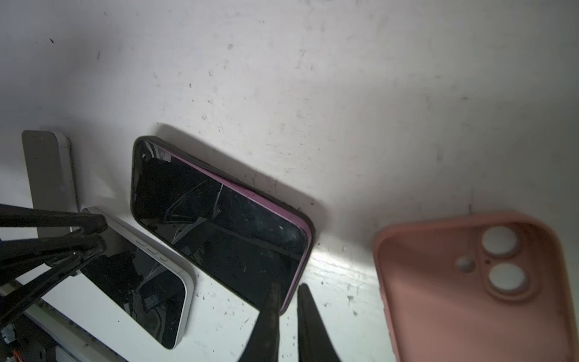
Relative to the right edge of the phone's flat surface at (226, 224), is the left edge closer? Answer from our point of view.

No

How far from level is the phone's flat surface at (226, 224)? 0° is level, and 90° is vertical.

3 degrees

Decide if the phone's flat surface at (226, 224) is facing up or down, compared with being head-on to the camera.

Down

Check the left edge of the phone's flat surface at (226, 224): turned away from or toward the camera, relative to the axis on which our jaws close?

Away from the camera

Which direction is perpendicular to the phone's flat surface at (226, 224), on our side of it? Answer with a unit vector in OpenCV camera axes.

x=-0.36, y=0.18, z=-0.91

